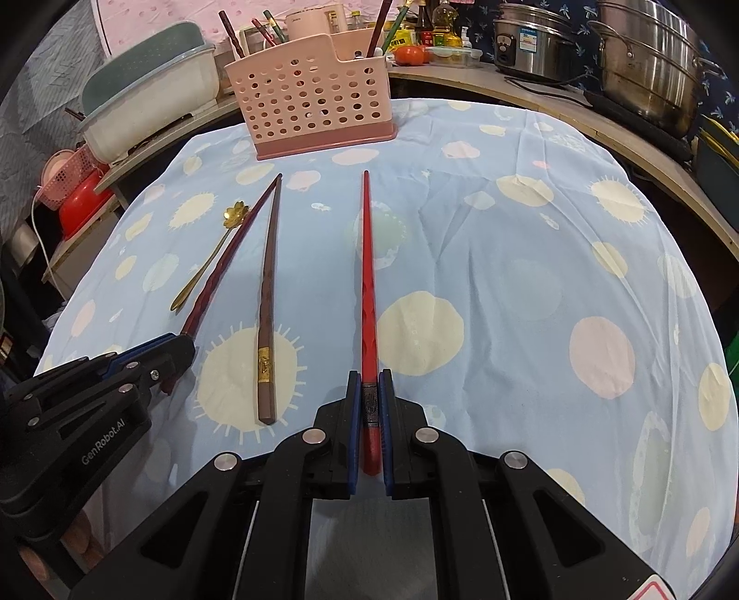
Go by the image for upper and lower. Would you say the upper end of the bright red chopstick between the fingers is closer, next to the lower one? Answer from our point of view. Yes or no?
no
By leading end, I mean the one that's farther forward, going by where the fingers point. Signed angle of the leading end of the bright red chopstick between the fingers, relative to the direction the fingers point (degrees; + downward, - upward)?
-38
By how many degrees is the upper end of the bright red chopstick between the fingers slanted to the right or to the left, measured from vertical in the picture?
1 degree to the left
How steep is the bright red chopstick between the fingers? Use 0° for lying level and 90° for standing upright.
3 degrees
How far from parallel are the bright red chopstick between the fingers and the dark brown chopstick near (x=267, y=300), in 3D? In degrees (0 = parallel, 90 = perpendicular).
10 degrees
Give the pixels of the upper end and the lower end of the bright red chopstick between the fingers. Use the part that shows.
(x=366, y=170) and (x=372, y=475)
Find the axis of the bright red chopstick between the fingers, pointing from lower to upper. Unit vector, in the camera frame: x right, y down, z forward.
[-0.02, -0.77, 0.64]
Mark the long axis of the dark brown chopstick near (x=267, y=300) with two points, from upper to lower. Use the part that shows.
(x=279, y=177) and (x=268, y=424)
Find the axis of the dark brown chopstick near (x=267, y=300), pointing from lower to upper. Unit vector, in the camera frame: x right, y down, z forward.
[-0.19, -0.75, 0.63]
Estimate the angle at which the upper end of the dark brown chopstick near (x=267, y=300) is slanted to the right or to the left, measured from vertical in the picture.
3 degrees to the right
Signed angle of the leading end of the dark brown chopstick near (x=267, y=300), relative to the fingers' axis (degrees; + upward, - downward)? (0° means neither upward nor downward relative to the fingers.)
37
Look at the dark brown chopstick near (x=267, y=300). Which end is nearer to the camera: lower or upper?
the lower end
